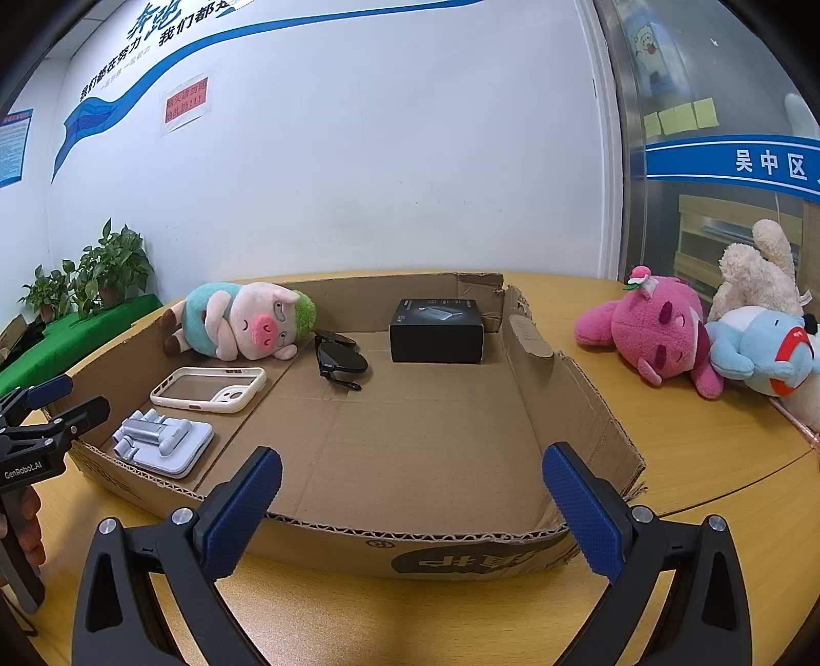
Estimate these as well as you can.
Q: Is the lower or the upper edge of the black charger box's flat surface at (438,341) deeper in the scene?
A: lower
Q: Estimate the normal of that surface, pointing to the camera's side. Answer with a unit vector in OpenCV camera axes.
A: [-0.13, 0.32, -0.94]
